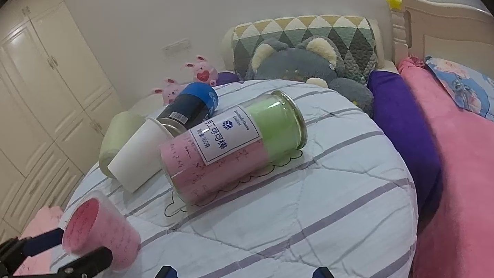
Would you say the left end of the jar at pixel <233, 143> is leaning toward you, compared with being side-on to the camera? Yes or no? Yes.
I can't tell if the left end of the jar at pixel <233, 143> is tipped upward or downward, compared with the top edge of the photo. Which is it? Downward.
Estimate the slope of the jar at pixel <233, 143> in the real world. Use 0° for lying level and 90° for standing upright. 2 deg.
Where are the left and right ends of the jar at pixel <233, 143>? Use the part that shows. <170, 182> and <299, 110>
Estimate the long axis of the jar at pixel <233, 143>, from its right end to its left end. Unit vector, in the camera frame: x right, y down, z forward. (-0.85, 0.48, -0.20)
